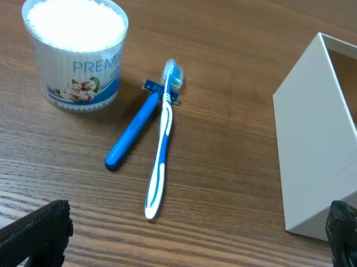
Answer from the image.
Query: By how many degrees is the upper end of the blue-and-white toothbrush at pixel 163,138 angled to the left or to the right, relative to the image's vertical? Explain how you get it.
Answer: Ends: upper 174,59; lower 152,220
Result: to the right by 8 deg
